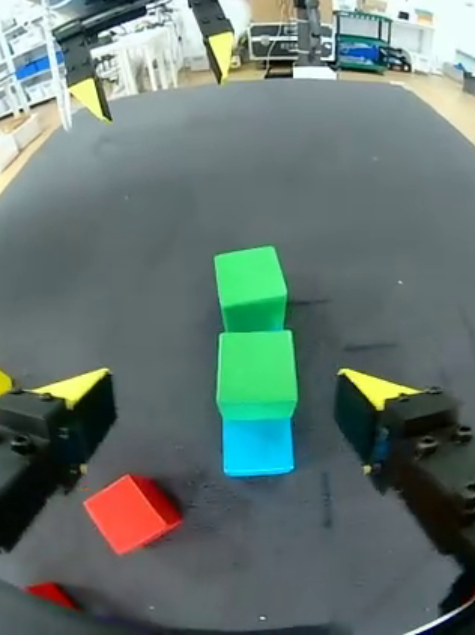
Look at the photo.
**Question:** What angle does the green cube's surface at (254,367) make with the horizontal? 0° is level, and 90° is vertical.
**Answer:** 1 degree

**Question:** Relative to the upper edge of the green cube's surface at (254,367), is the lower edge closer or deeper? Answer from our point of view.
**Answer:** Closer

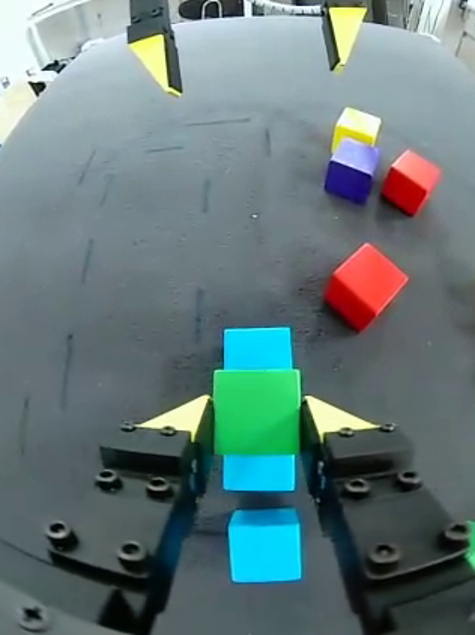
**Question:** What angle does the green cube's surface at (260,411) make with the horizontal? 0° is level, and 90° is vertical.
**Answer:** 5 degrees

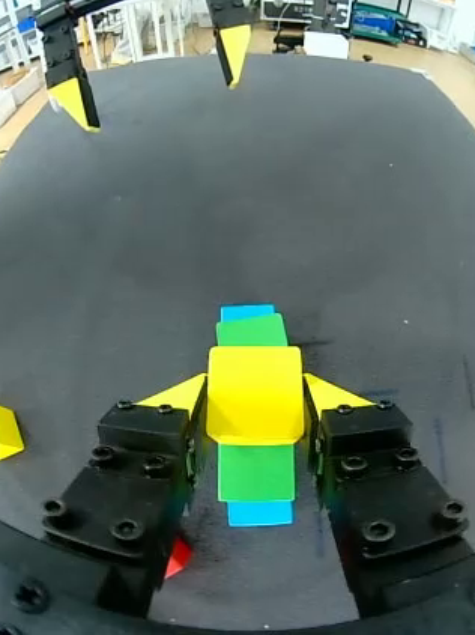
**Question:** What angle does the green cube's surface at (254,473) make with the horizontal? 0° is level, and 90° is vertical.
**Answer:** 6 degrees

